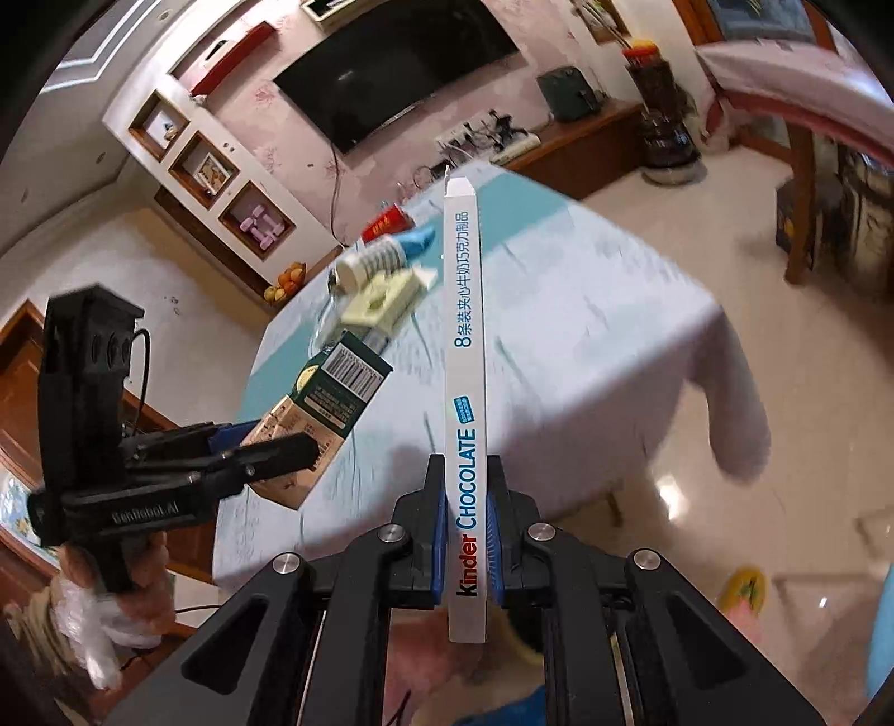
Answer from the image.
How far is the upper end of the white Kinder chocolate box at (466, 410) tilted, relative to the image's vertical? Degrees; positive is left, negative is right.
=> 1
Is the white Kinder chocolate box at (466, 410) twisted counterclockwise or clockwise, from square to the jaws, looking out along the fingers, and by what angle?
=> counterclockwise by 1°
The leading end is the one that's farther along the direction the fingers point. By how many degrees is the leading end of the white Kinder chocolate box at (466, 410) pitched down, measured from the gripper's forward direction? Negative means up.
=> -68
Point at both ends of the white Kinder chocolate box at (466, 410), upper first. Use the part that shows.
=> (462, 177) and (468, 642)
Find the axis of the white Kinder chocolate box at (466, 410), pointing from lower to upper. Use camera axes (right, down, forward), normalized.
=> [0.00, -0.98, 0.18]
